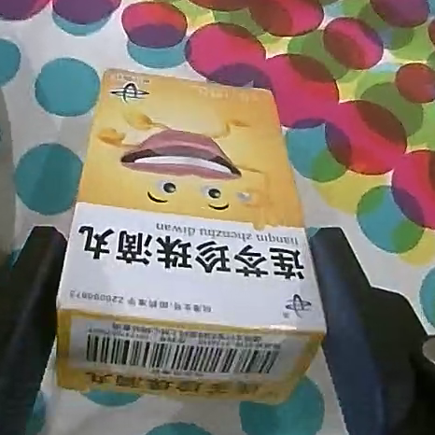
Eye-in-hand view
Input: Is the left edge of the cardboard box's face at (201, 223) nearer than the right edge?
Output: yes
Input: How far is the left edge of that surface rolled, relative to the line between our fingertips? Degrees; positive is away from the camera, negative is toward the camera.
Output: -7
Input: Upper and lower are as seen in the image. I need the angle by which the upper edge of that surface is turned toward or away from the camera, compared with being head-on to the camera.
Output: away by 46 deg
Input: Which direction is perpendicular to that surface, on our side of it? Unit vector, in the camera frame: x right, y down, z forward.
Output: (0.17, -0.71, -0.68)
